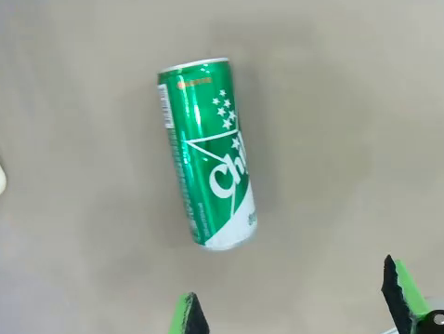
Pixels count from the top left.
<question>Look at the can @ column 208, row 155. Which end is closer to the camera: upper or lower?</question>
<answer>Upper</answer>
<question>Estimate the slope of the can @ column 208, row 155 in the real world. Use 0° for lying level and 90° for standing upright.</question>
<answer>1 deg</answer>
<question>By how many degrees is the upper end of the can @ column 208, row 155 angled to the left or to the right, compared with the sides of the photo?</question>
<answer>12 deg left</answer>
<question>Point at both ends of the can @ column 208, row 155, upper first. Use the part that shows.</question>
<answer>column 189, row 62 and column 229, row 248</answer>
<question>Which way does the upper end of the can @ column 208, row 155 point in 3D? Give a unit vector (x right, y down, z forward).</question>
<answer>(-0.20, -0.95, -0.25)</answer>
